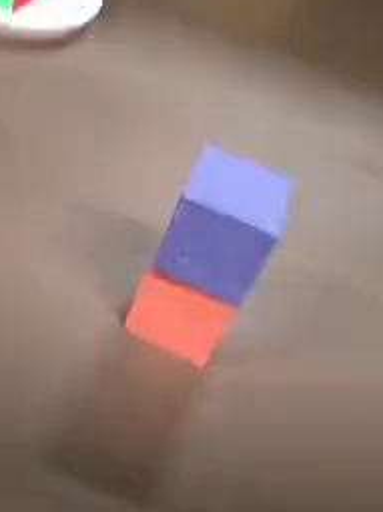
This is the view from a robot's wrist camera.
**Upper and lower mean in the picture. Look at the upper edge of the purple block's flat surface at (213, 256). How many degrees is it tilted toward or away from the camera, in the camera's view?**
Toward by 39 degrees

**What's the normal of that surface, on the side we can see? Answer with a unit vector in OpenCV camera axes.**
x=-0.26, y=0.62, z=-0.74

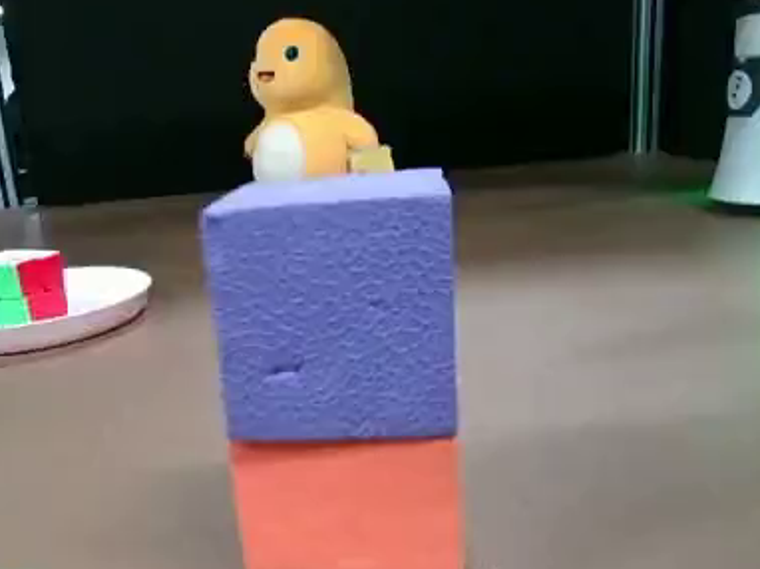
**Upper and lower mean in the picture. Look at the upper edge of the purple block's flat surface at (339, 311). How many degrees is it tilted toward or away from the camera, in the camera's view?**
Toward by 18 degrees

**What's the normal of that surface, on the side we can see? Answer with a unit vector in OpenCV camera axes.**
x=-0.05, y=0.27, z=-0.96

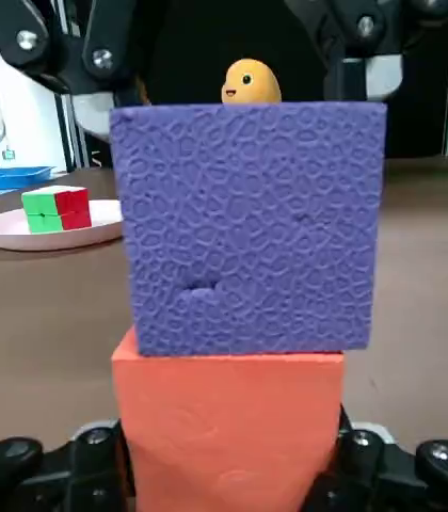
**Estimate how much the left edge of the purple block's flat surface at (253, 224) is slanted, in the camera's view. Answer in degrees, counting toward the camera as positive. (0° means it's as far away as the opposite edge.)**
-1

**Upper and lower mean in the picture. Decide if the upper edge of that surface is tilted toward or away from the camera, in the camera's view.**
Toward

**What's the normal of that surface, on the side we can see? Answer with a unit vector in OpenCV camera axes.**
x=-0.09, y=0.29, z=-0.95

